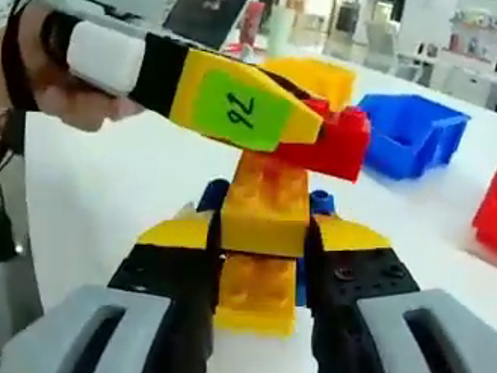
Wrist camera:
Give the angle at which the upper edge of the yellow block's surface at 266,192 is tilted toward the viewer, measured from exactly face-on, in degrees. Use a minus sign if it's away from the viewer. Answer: -50
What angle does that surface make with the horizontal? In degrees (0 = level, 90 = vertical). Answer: 11 degrees
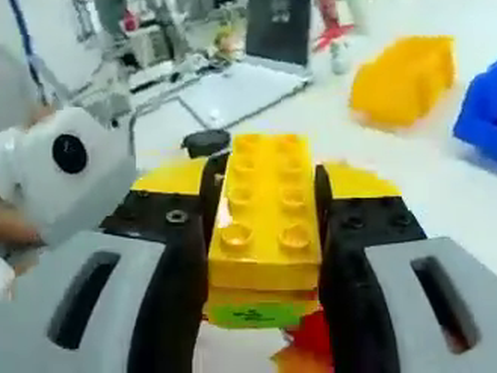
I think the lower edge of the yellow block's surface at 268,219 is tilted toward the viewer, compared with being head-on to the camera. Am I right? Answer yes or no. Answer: yes
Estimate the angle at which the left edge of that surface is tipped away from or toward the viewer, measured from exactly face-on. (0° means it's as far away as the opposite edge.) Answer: toward by 3 degrees
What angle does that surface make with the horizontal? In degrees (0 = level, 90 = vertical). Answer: 18 degrees
